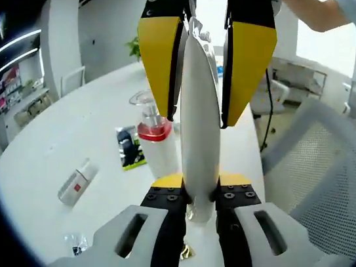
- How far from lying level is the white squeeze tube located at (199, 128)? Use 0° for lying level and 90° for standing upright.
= 78 deg
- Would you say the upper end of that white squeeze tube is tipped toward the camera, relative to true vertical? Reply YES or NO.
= NO
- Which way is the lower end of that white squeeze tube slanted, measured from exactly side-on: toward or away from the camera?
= away from the camera
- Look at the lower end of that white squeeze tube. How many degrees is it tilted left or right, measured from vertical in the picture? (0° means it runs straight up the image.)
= right by 2 deg
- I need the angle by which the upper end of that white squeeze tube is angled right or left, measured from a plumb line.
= left by 2 deg
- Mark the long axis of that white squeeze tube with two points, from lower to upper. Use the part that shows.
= (201, 223) and (195, 33)
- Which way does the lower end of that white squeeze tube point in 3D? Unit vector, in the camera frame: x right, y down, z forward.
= x=0.09, y=0.89, z=0.44
